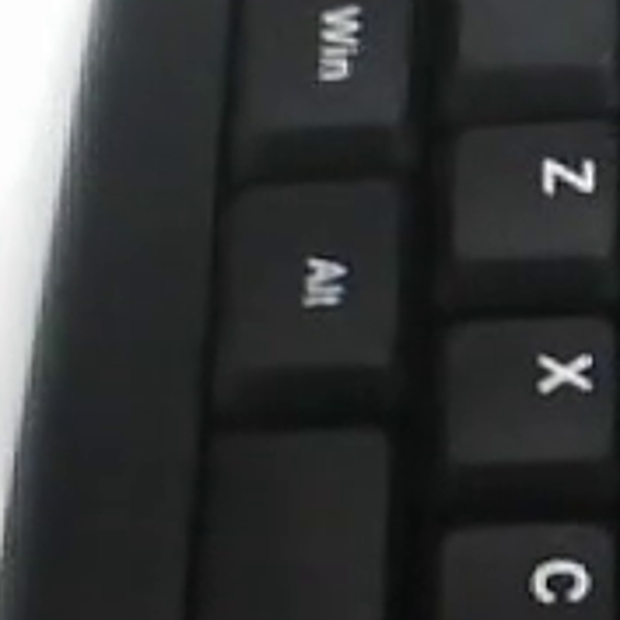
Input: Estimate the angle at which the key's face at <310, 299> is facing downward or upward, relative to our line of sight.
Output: 30° up
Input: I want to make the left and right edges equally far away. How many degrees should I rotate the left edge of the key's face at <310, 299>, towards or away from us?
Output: turn it 25° towards us
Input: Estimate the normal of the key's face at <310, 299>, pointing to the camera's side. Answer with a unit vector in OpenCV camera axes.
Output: x=-0.37, y=-0.47, z=-0.80
